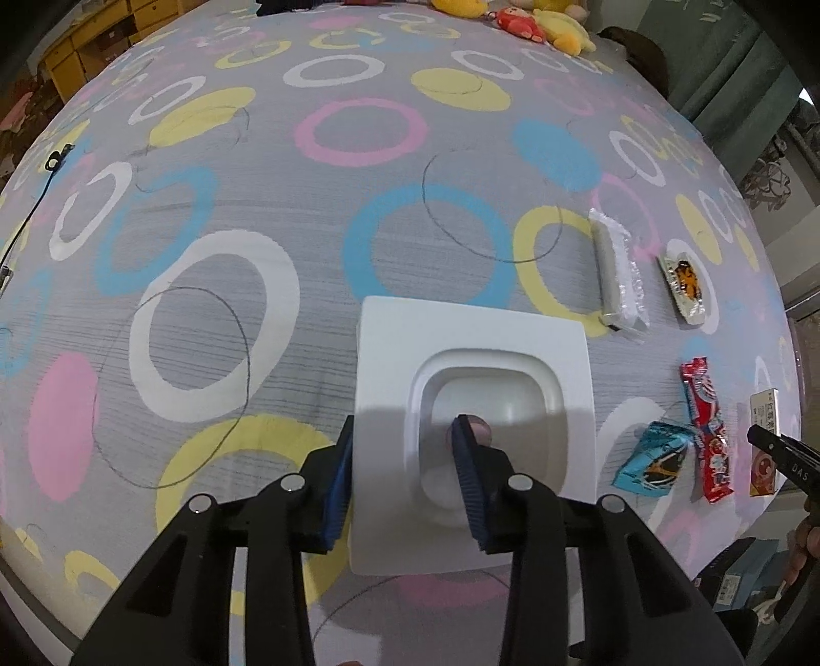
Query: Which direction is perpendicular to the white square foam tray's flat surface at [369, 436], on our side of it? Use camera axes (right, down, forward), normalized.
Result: (0.18, -0.30, -0.94)
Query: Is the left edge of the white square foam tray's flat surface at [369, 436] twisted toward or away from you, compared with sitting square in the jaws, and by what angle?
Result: Toward by 9 degrees
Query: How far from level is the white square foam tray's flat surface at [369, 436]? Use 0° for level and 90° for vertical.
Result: 2 degrees
